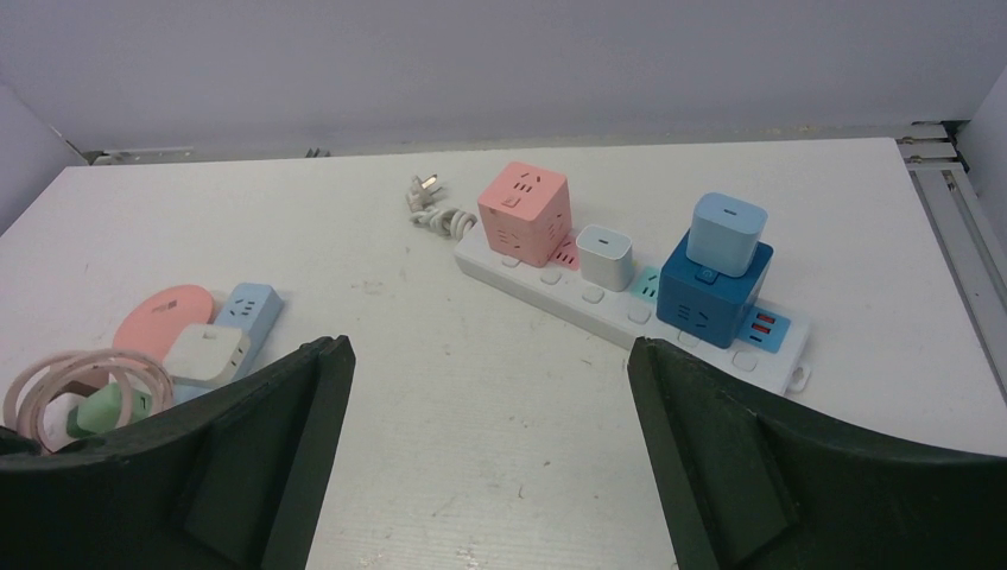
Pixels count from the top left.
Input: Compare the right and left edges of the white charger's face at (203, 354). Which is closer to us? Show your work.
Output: Normal (right, down, forward): (-0.11, -0.62, -0.78)
Result: Right.
